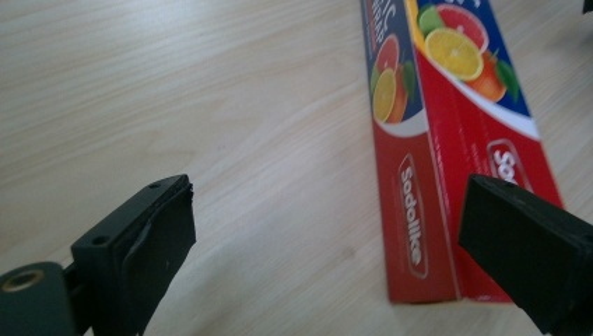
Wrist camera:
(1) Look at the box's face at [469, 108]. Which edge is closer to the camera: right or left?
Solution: Left
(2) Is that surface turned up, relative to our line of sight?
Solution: Yes
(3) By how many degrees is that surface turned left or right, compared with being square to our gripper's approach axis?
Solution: 8° right
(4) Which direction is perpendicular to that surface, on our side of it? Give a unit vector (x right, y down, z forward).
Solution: [0.11, -0.41, -0.91]
